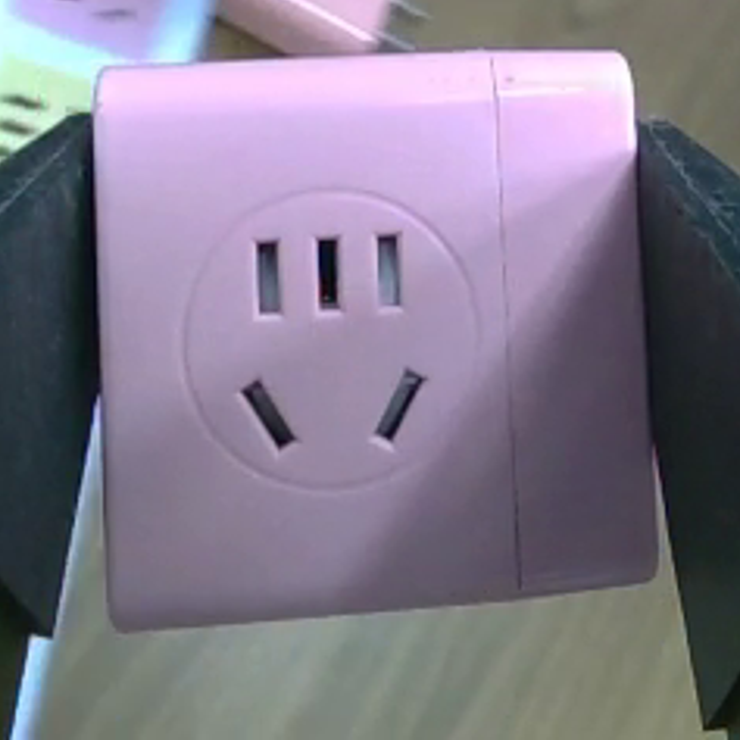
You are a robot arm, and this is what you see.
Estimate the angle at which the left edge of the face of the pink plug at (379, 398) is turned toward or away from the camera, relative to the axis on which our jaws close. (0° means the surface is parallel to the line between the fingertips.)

6 degrees toward the camera.

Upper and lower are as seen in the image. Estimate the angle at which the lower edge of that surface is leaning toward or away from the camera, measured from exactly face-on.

7 degrees away from the camera.

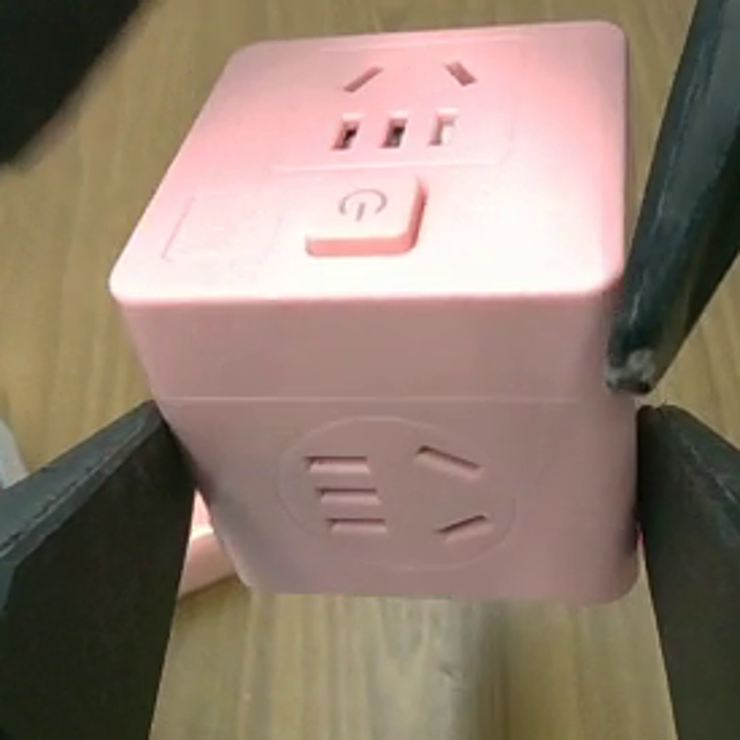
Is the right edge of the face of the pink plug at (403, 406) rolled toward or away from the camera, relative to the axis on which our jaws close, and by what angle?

8 degrees toward the camera.

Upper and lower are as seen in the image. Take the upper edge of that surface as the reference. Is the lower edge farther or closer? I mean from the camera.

Farther.

